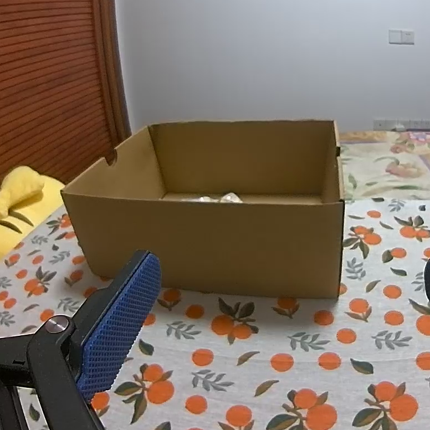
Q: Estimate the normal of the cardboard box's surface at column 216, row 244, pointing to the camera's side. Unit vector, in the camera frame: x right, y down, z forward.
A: x=-0.27, y=0.58, z=-0.77
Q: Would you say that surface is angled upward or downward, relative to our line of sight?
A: downward
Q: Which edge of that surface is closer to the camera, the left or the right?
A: the right edge
